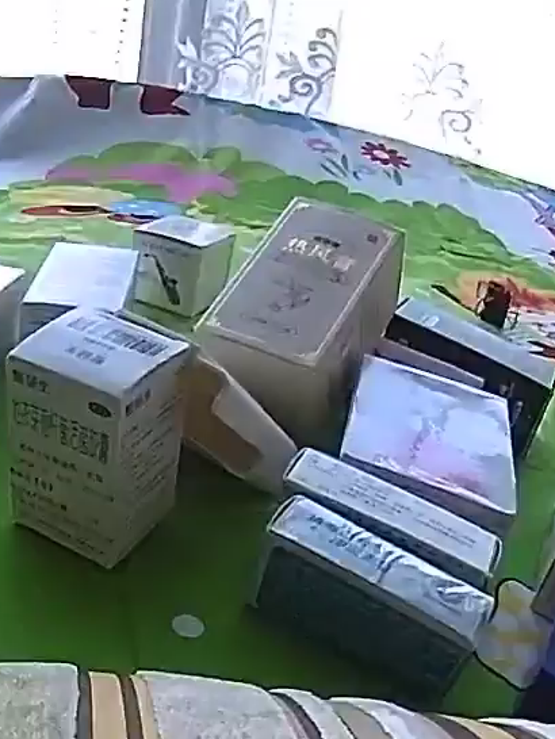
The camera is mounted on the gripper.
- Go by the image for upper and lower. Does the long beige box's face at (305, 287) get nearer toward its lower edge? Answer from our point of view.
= Yes.
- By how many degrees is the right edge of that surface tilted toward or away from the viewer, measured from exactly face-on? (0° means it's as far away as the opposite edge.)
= 2° away.
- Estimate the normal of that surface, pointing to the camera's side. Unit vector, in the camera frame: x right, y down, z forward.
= (0.01, -0.64, -0.77)
